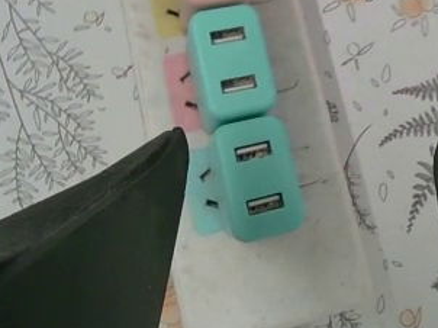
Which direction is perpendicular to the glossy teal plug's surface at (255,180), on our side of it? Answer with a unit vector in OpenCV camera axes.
[0.01, -0.07, -1.00]
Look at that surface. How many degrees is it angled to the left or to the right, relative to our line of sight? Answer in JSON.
{"direction": "right", "degrees": 4}
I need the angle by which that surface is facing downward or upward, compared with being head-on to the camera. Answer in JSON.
{"direction": "up", "degrees": 2}
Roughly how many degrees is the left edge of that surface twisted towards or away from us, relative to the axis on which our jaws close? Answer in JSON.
{"direction": "towards", "degrees": 10}
